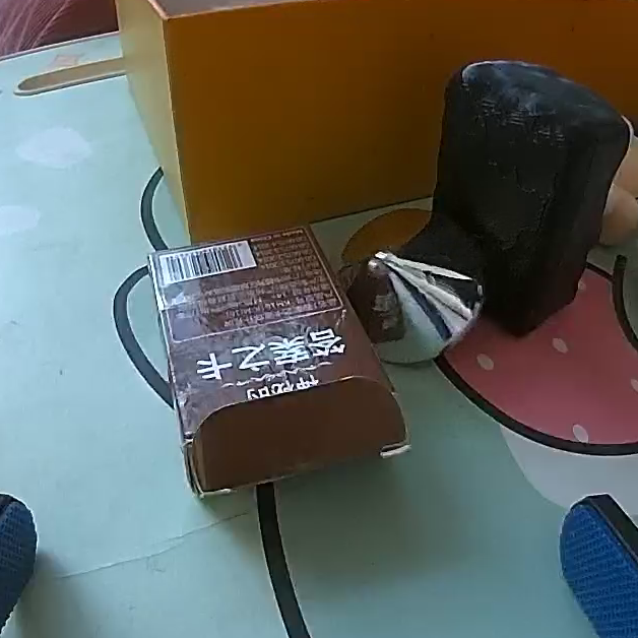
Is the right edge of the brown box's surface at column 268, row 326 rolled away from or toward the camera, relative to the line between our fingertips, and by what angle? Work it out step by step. Normal (right, down, forward): x=0.02, y=-0.72, z=-0.70
Line between the fingertips: x=1.00, y=0.01, z=0.05
Result: 1° toward the camera
